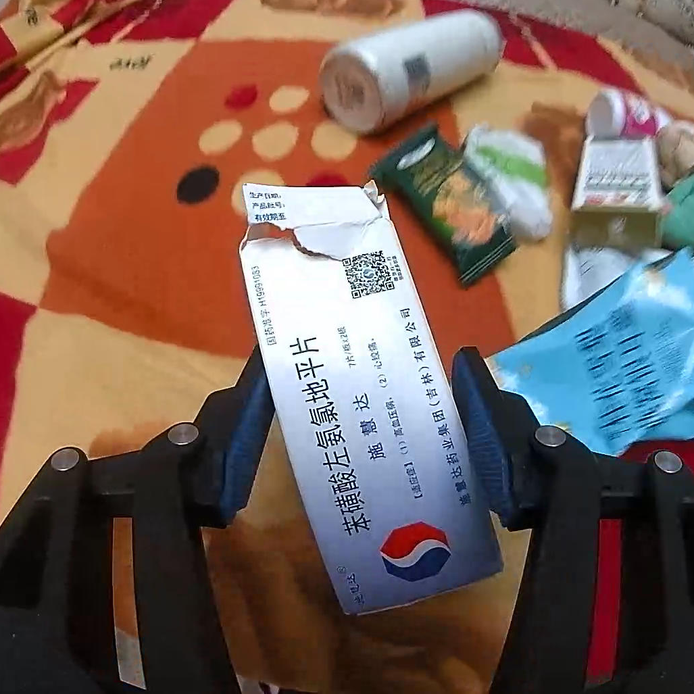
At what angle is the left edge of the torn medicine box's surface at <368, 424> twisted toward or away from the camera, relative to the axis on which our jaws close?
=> 5 degrees toward
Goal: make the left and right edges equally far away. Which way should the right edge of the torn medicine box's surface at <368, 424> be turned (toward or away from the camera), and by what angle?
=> turn it 6 degrees toward the camera
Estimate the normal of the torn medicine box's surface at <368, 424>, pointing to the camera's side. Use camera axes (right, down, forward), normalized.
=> (0.05, -0.12, -0.99)
